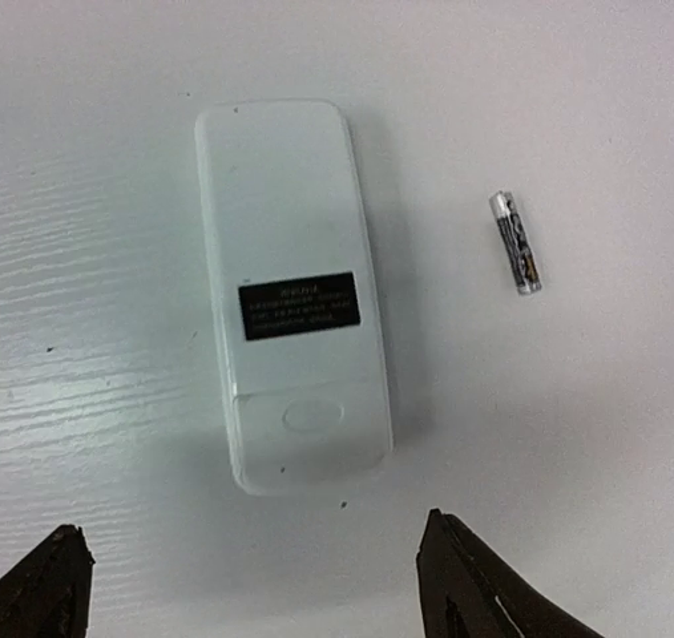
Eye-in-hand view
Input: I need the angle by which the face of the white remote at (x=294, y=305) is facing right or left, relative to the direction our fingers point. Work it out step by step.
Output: Normal (right, down, forward): [0.28, -0.06, -0.96]
Fingers: [-0.17, -0.44, 0.88]
Result: right by 6 degrees
